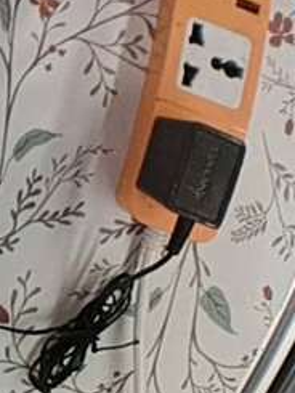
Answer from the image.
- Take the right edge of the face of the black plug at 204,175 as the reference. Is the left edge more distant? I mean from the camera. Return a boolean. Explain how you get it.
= Normal (right, down, forward): (0.24, 0.14, -0.96)
Result: False
